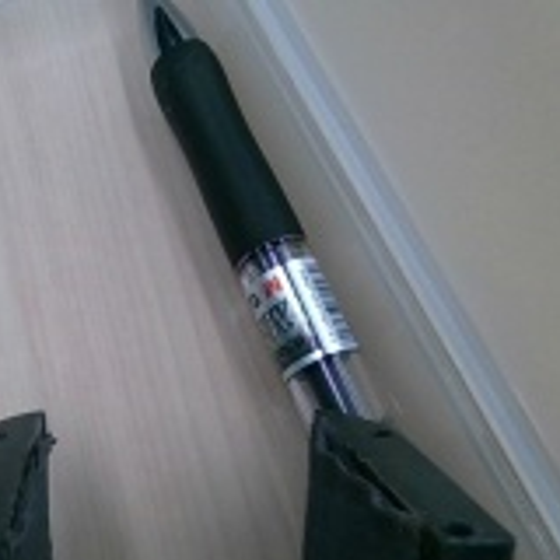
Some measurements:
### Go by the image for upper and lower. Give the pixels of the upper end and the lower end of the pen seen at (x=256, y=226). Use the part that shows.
(x=156, y=7) and (x=347, y=430)

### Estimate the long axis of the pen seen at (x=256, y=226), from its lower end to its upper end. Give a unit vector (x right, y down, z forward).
(-0.39, -0.85, 0.35)

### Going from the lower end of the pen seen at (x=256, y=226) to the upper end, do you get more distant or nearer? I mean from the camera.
More distant.

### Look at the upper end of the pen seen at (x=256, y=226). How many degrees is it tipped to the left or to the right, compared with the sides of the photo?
24° to the left.

